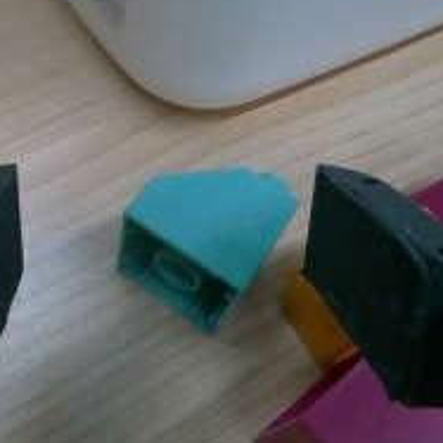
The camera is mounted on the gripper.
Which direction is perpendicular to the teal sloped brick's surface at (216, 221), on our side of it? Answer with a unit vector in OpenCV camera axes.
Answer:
x=0.23, y=-0.50, z=-0.84
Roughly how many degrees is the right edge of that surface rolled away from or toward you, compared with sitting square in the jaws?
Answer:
away by 4 degrees
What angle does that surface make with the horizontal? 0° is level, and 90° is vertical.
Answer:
1 degree
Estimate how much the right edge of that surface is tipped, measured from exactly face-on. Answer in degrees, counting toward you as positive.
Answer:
-15
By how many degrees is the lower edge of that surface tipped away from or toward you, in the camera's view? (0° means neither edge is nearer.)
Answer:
toward by 31 degrees
